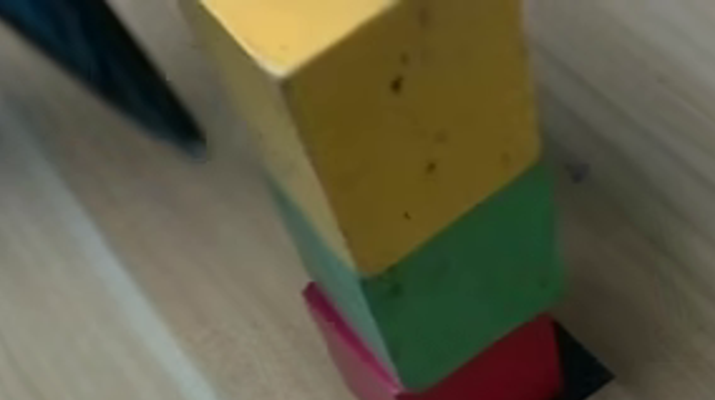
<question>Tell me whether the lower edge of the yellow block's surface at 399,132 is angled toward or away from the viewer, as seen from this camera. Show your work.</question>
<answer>Normal (right, down, forward): [0.48, 0.51, -0.71]
Result: Away.</answer>
